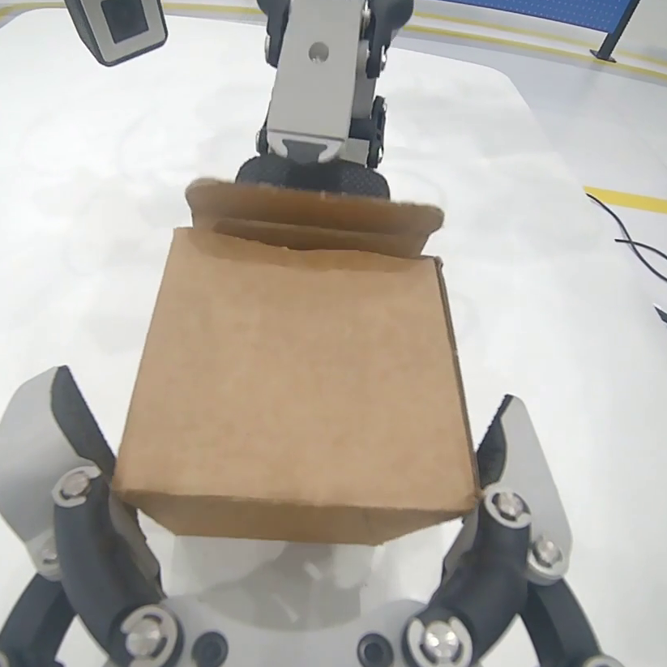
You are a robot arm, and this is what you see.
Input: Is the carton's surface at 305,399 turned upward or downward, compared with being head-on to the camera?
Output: up
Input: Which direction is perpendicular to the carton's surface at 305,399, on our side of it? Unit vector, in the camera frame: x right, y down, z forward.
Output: x=0.18, y=-0.62, z=-0.76
